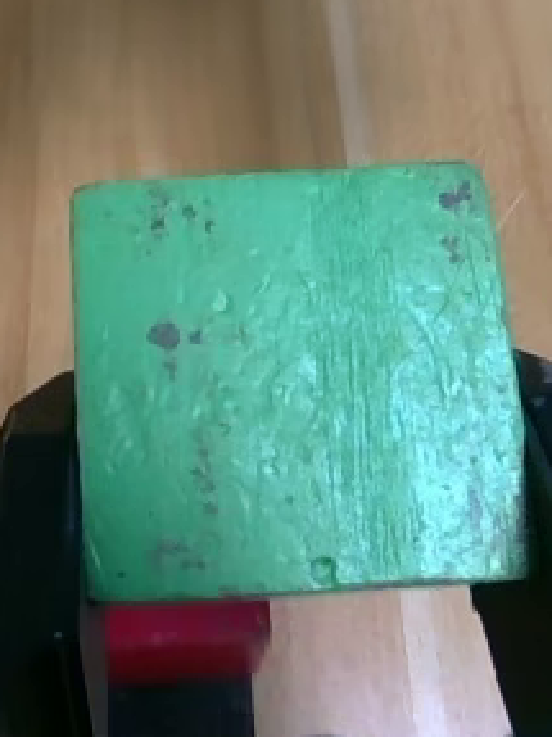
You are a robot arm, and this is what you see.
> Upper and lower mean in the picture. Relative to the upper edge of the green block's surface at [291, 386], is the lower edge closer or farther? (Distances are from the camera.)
closer
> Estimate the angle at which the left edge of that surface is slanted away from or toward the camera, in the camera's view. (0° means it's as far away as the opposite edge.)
toward by 6 degrees
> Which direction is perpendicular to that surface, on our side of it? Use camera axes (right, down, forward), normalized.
[0.09, -0.25, -0.96]
